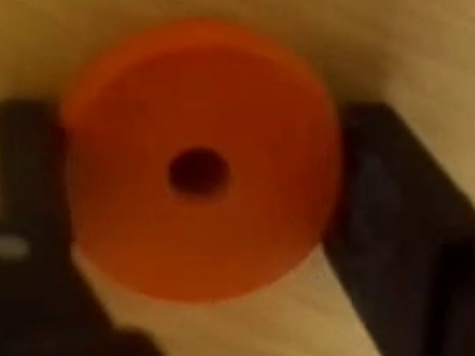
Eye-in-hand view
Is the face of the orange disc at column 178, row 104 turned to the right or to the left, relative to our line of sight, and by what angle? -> 9° right
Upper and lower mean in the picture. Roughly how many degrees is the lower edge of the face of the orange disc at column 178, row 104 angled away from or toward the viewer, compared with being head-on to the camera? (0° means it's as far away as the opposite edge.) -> 18° away
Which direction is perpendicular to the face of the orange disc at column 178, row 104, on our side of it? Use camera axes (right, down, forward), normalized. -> x=0.19, y=0.36, z=-0.91
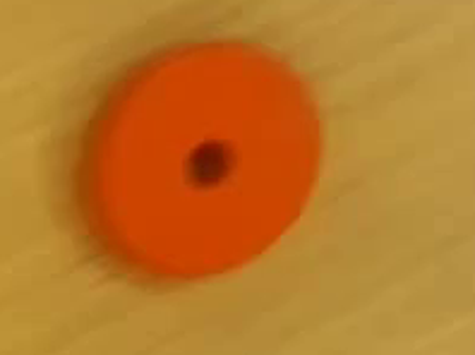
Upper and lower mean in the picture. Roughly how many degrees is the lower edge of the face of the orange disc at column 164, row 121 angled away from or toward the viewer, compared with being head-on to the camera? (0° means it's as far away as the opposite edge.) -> 7° away
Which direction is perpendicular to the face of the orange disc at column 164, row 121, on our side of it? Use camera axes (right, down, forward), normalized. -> x=0.32, y=0.14, z=-0.94
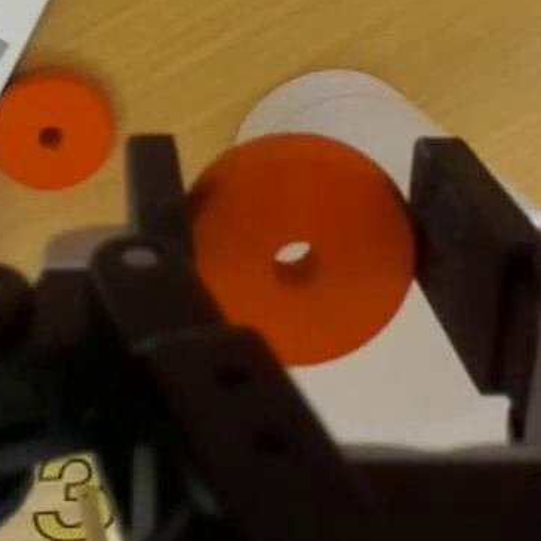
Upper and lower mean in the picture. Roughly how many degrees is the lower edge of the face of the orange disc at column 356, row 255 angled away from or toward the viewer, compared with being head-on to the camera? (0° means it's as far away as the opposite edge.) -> 18° away
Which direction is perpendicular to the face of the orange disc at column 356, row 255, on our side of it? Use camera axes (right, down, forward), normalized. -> x=0.17, y=0.32, z=-0.93
